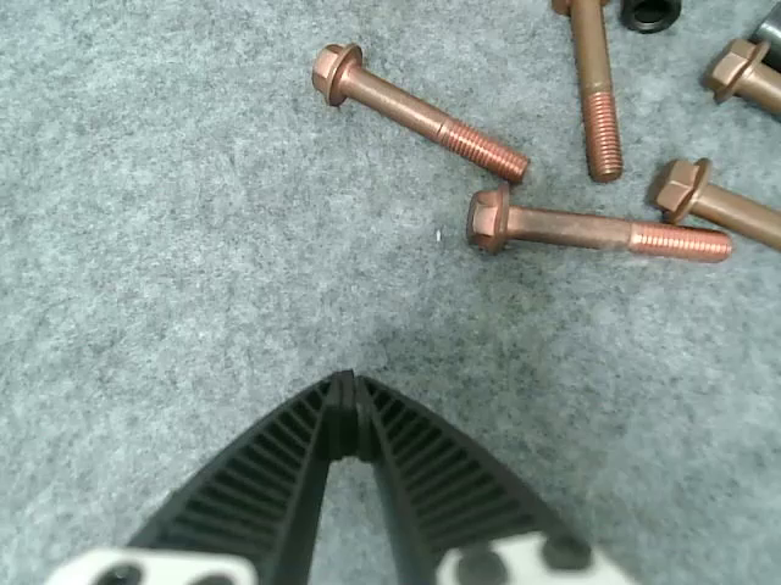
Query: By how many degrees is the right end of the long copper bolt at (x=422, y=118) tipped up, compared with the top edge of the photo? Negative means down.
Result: -29
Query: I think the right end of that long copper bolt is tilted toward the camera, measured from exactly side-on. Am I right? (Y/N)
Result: Y
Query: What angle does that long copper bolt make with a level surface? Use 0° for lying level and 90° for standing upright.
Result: 4 degrees
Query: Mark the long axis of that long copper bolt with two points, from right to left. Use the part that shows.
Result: (x=523, y=174) and (x=316, y=59)
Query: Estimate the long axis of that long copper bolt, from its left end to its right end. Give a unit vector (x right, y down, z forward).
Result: [0.85, 0.51, -0.12]
